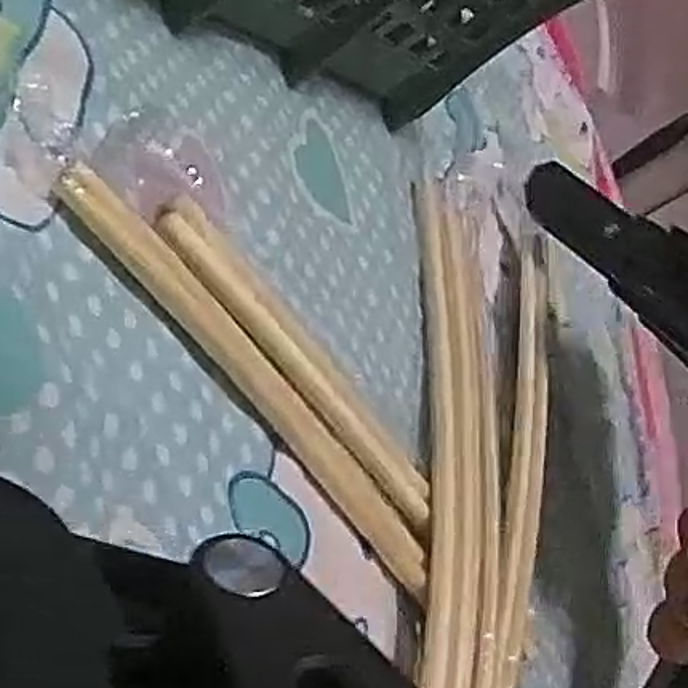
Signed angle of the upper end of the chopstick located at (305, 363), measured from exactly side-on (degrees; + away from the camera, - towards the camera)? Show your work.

Ends: upper (165, 205); lower (435, 525)
Axis, lower to upper (right, down, forward): [-0.54, -0.61, -0.58]
Result: -37

